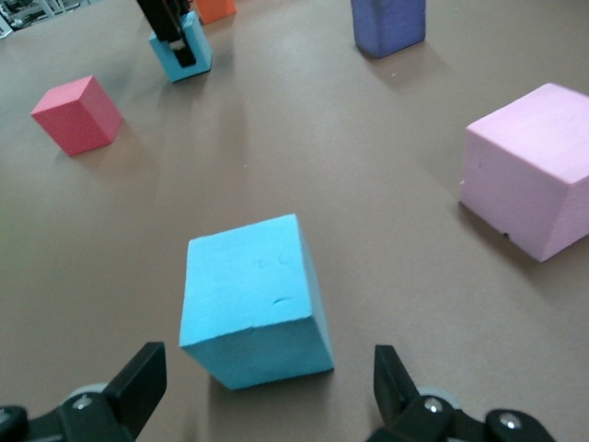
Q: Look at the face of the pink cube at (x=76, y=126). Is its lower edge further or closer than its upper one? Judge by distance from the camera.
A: Further.
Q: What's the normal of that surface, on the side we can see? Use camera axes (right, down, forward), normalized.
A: x=0.13, y=0.70, z=-0.70
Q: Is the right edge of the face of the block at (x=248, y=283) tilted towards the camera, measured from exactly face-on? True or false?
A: True.
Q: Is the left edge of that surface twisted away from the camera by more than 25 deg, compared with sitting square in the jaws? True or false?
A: False.
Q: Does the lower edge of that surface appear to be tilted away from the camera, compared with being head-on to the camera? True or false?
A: False.
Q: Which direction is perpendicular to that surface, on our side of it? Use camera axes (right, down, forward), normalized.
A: x=-0.24, y=-0.65, z=-0.72
